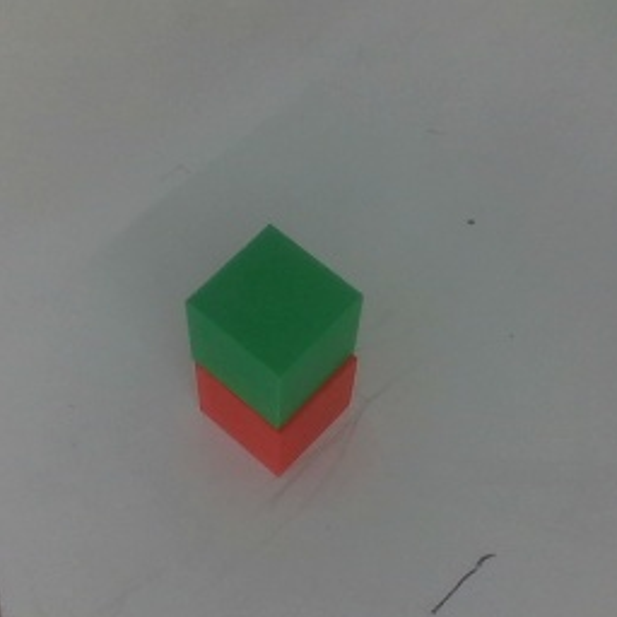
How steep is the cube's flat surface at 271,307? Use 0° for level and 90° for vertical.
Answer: 7°.
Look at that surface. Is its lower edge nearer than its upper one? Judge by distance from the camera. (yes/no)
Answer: Yes.
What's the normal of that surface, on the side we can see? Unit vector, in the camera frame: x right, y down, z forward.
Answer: x=0.06, y=-0.45, z=-0.89
